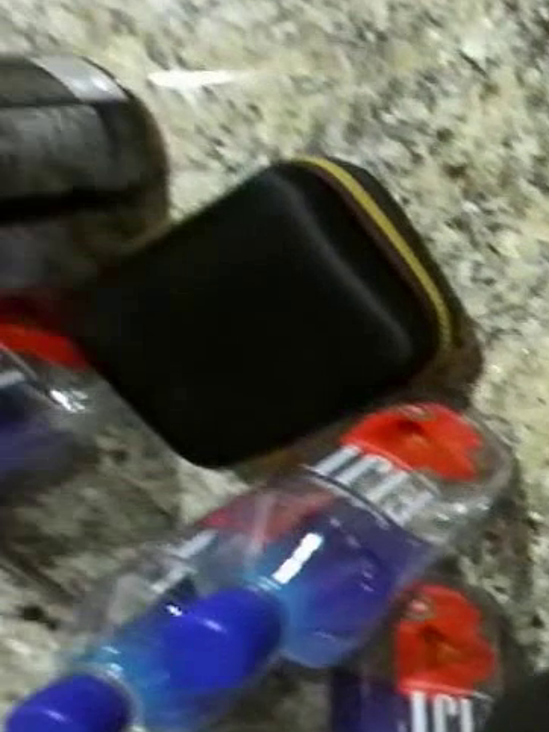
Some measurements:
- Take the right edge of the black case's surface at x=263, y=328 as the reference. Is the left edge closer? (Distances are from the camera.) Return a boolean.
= False
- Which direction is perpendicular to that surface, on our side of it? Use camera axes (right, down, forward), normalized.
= x=-0.57, y=0.19, z=-0.80
